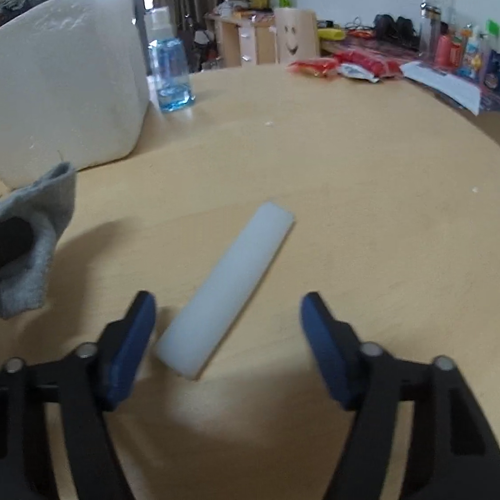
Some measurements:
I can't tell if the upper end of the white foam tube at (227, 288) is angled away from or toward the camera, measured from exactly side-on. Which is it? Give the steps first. Ends: upper (280, 206); lower (172, 368)
Axis, lower to upper (right, down, forward): x=0.46, y=-0.70, z=0.55
Result: Away from the camera.
